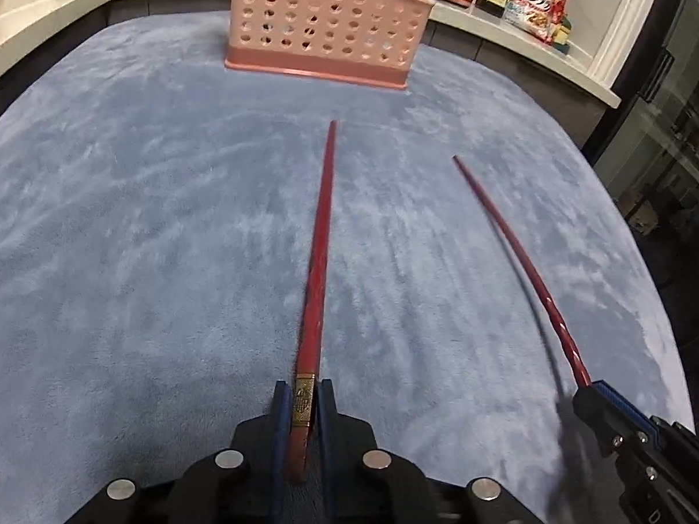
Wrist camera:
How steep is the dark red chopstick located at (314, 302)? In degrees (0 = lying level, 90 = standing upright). 4°.
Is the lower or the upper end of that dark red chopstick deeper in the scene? Upper.
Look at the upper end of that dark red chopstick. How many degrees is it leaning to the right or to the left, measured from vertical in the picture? Right by 6°.
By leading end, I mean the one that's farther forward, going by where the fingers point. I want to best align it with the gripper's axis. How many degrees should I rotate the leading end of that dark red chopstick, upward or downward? Turn it down by 39°.
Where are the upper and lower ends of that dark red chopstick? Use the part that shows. (332, 121) and (294, 482)
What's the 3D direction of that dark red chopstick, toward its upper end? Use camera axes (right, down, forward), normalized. x=0.02, y=-0.75, z=0.66
